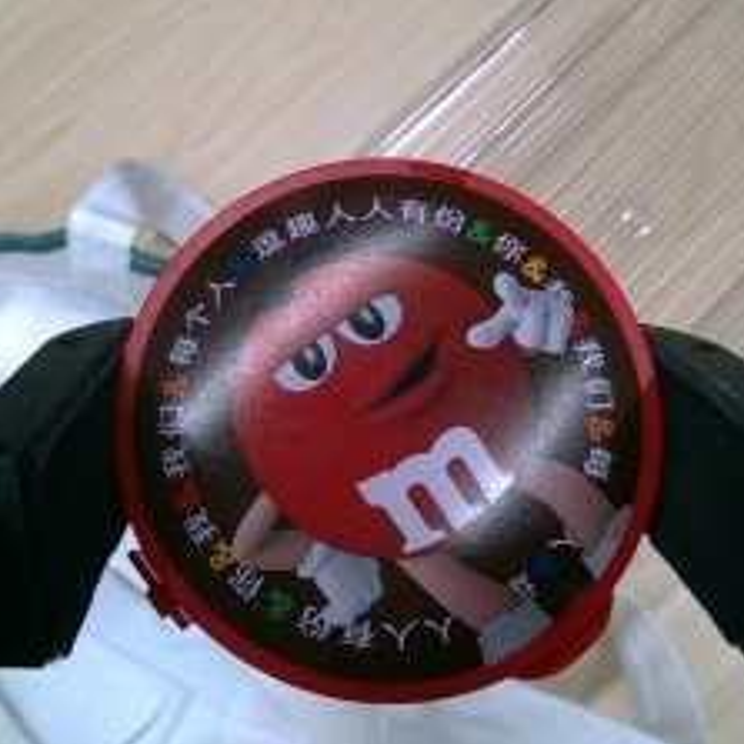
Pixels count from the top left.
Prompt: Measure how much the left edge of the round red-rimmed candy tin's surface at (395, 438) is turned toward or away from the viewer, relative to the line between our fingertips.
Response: 1 degree away.

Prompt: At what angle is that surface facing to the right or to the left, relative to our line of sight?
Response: 4 degrees right.

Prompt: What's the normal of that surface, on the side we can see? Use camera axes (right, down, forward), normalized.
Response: (0.05, -0.09, -1.00)

